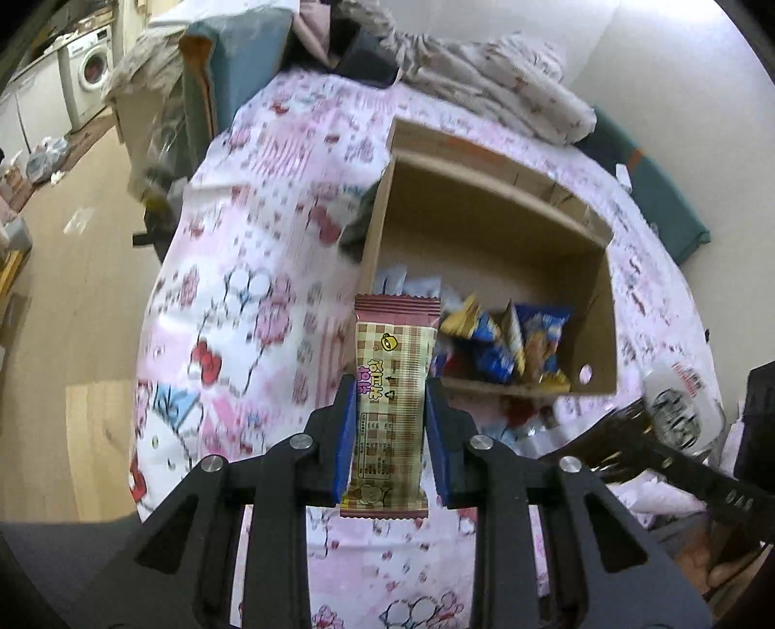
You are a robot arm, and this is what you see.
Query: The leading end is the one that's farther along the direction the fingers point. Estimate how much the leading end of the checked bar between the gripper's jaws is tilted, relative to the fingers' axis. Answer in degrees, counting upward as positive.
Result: 62
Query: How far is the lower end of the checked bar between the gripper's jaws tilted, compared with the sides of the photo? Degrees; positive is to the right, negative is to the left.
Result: -3
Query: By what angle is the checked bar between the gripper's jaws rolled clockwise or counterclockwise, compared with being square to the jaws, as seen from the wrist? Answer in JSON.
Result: {"direction": "CW", "degrees": 4}
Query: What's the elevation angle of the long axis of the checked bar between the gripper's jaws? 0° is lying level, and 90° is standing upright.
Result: 18°.
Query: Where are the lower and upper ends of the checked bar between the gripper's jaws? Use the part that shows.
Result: (383, 520) and (396, 294)
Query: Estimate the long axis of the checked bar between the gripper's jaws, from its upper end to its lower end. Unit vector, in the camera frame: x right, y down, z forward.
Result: (-0.06, 0.98, -0.21)
